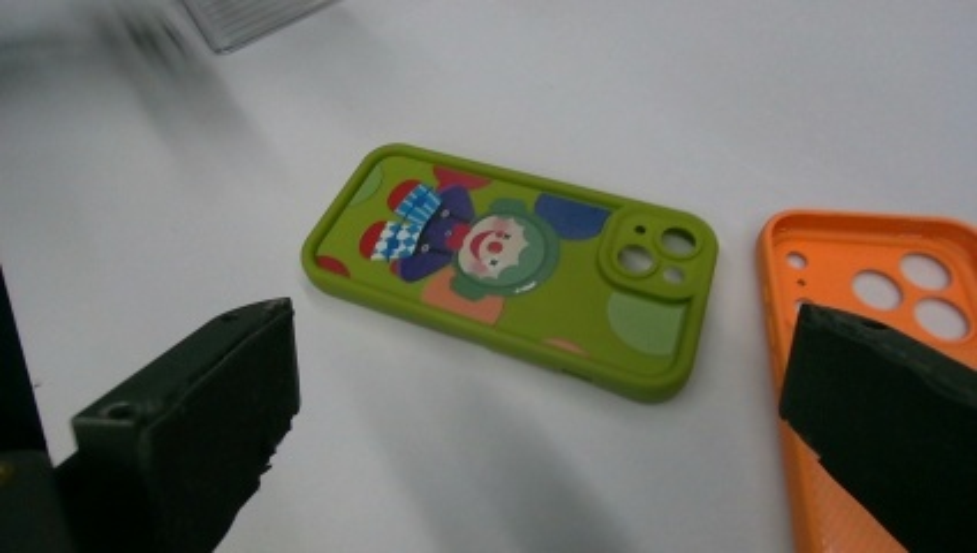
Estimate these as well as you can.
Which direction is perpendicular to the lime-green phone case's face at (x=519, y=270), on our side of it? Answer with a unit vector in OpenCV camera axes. (-0.09, -0.53, -0.85)
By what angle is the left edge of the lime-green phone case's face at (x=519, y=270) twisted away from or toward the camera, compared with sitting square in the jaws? Away by 6 degrees.
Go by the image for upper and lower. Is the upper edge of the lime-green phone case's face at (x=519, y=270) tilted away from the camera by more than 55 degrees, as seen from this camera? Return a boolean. False
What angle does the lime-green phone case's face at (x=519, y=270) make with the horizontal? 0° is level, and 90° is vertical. 0 degrees.
